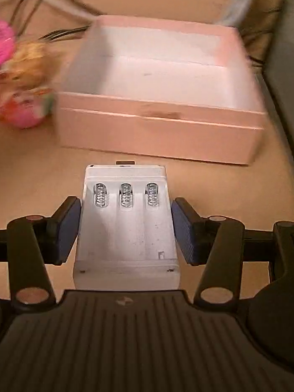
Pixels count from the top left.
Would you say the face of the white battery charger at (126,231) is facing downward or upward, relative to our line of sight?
up
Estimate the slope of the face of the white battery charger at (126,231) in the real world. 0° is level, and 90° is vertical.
5 degrees
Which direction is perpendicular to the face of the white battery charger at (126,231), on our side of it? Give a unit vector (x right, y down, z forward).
(0.02, -0.59, -0.81)
